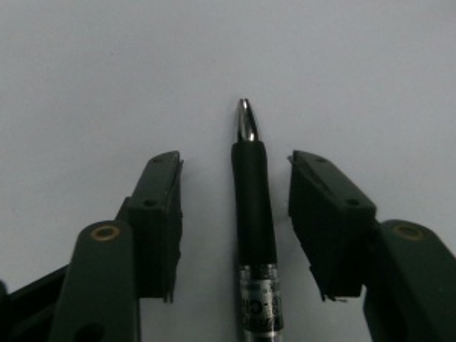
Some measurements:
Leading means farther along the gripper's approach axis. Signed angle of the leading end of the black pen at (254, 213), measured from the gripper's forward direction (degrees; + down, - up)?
-55
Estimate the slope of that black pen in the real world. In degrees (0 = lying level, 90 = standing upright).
3°
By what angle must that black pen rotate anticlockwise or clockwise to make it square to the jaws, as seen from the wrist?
Turn it 4° clockwise
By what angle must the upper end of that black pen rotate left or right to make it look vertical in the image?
Turn it 5° right
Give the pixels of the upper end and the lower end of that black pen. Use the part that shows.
(243, 99) and (265, 341)
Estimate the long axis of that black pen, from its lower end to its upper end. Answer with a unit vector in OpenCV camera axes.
x=-0.07, y=-0.97, z=0.24
